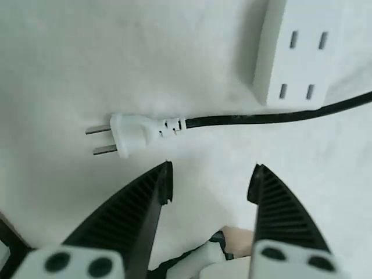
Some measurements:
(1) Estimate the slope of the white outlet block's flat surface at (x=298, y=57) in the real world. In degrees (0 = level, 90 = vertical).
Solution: 2 deg
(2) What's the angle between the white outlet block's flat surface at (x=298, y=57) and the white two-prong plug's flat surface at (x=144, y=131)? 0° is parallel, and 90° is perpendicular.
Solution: 2 deg
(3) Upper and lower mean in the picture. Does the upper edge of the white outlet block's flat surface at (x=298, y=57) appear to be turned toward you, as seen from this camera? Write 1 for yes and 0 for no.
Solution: 1
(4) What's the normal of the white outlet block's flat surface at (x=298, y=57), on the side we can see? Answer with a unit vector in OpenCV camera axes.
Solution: [0.02, 0.44, -0.90]
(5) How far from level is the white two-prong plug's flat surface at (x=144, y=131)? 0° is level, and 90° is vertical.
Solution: 0 deg
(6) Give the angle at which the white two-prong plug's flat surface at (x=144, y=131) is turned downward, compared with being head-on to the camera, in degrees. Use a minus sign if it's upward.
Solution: 26
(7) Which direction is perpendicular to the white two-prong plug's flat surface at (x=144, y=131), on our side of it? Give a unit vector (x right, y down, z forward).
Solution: [-0.01, 0.46, -0.89]
